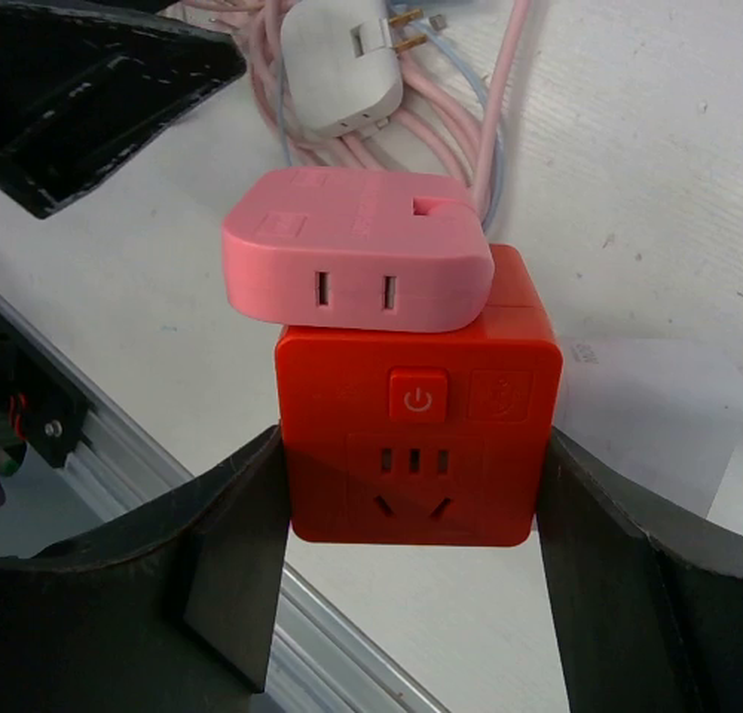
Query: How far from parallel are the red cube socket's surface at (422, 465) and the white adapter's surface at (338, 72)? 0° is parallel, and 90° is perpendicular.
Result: 35°
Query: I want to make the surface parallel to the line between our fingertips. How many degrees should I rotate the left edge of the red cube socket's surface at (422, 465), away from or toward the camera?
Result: turn it away from the camera by 1°
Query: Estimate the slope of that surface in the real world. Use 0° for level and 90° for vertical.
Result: 37°
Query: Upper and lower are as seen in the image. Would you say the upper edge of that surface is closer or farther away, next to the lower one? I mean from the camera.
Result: closer
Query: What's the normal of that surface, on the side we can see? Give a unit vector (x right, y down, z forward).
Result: x=-0.05, y=0.52, z=-0.85
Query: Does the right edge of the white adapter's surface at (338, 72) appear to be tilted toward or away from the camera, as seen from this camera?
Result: toward
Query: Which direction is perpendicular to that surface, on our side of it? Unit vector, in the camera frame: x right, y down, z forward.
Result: x=-0.45, y=0.06, z=-0.89
